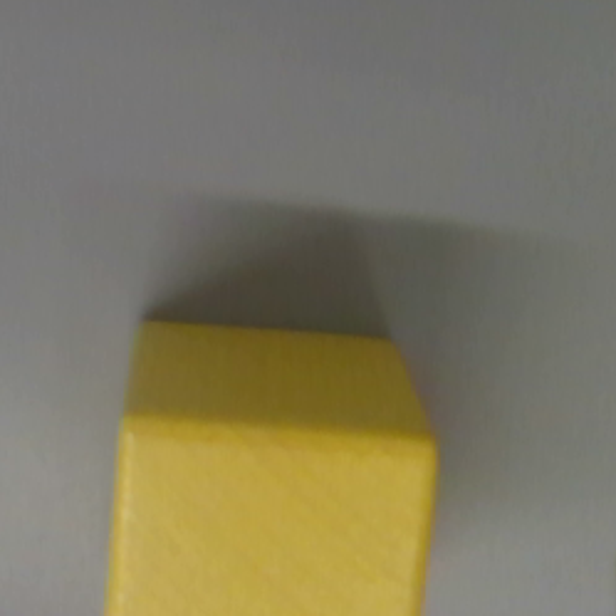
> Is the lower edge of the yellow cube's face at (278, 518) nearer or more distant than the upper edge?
More distant.
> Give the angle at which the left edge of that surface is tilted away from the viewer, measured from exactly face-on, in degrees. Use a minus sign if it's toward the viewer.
-3
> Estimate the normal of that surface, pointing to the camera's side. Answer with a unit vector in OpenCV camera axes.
[0.08, 0.27, -0.96]
